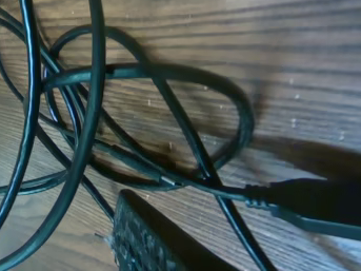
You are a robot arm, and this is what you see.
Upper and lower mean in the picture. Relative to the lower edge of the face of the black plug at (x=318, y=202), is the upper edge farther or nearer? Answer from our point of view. Farther
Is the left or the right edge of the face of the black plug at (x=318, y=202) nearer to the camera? Right
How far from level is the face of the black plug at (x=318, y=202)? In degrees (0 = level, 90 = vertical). 56°
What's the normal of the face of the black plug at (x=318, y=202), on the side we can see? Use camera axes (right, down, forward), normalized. x=-0.36, y=-0.56, z=-0.74
